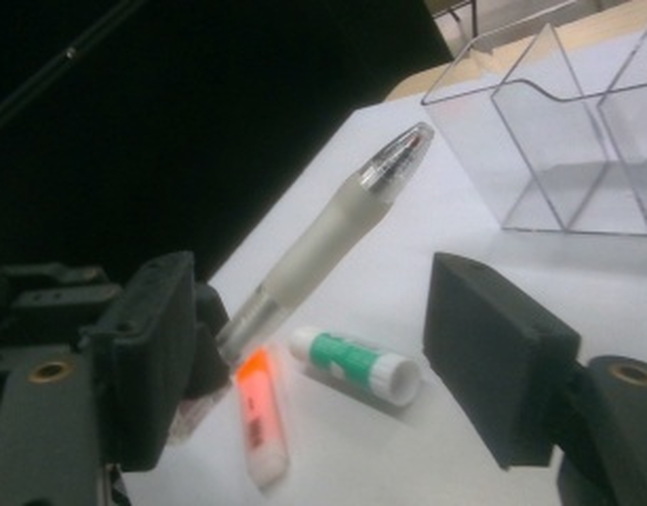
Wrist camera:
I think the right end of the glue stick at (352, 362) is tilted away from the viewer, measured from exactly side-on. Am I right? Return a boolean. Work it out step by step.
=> Ends: right (418, 389); left (291, 336)
Axis, left to right (right, down, forward): (0.61, 0.08, -0.79)
Result: False
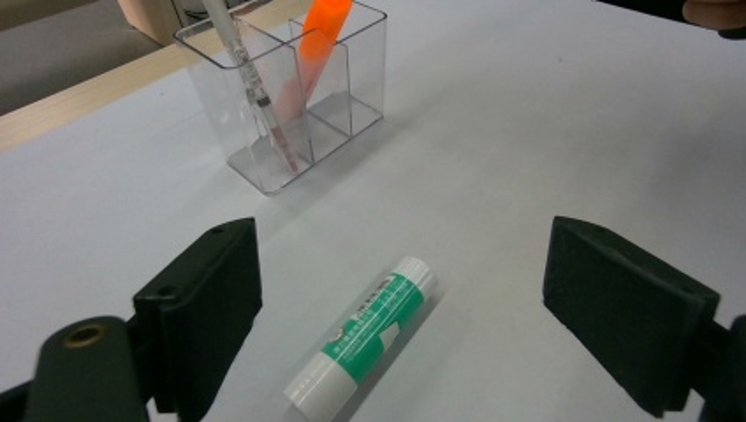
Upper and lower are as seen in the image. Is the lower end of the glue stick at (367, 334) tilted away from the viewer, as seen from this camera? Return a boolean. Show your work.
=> Ends: lower (302, 412); upper (425, 265)
Axis, upper to lower (right, down, forward): (-0.63, 0.61, -0.48)
Result: False
